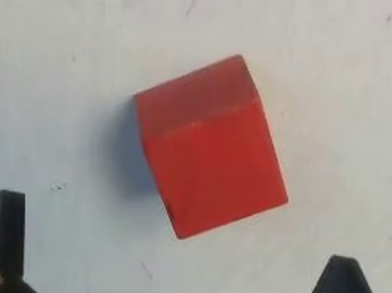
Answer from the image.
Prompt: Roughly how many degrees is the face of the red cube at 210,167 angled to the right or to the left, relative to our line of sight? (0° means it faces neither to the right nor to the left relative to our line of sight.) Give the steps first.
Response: Normal (right, down, forward): [0.10, 0.42, -0.90]
Result: 7° to the right

